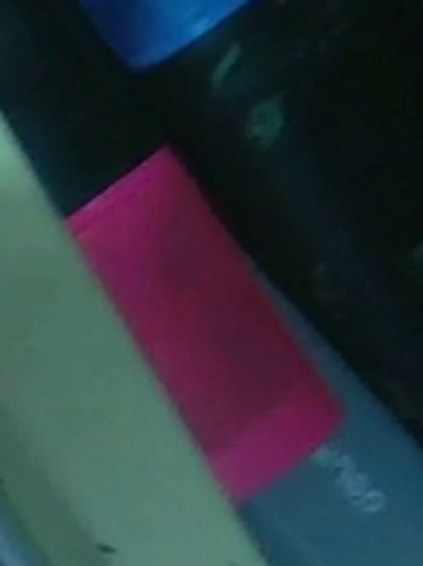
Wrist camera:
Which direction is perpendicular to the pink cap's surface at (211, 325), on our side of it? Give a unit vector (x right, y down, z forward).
x=0.50, y=-0.20, z=-0.84
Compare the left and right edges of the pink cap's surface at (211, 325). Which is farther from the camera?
the right edge
